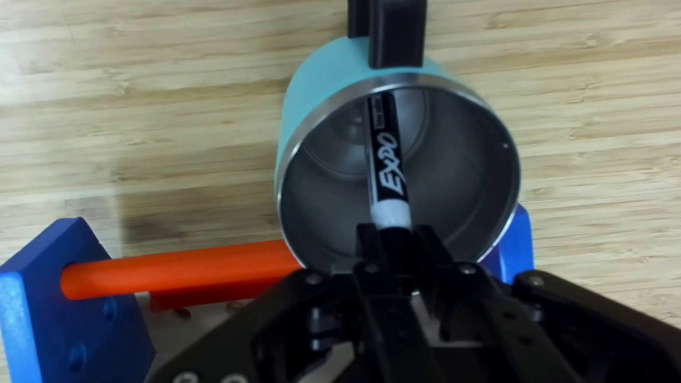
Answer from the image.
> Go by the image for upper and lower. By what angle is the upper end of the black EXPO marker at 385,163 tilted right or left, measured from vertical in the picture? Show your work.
Ends: upper 379,93; lower 390,232
Result: Left by 5°.
